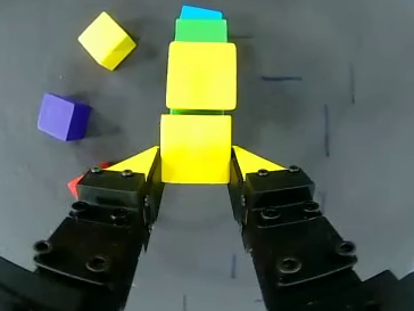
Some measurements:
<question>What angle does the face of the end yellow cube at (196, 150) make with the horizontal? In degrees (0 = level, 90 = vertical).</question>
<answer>8°.</answer>
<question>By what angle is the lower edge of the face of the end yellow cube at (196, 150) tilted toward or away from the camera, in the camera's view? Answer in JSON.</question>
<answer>{"direction": "away", "degrees": 17}</answer>
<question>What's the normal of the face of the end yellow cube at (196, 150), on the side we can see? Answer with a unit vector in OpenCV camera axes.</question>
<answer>x=0.02, y=0.30, z=-0.95</answer>
